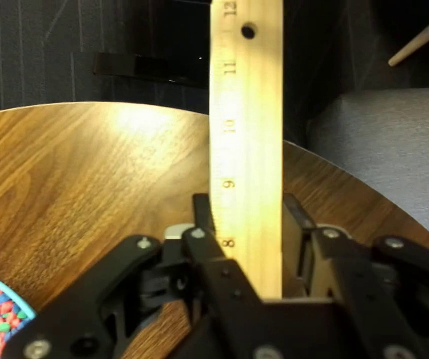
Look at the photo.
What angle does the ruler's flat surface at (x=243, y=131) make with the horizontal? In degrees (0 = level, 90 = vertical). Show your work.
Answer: Normal (right, down, forward): x=0.13, y=0.00, z=-0.99
Up: x=0.11, y=-0.07, z=-0.99
Result: 4°.
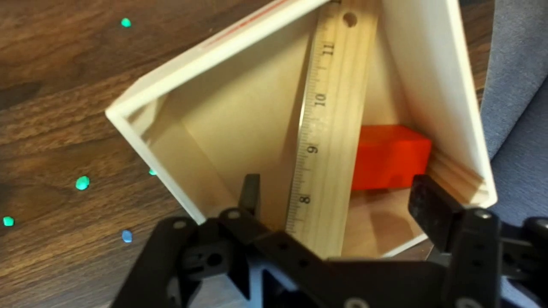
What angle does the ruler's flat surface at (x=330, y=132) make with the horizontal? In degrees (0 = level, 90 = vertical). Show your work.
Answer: Normal (right, down, forward): x=0.06, y=0.04, z=-1.00
Up: x=0.15, y=0.40, z=-0.91
Result: 22°.
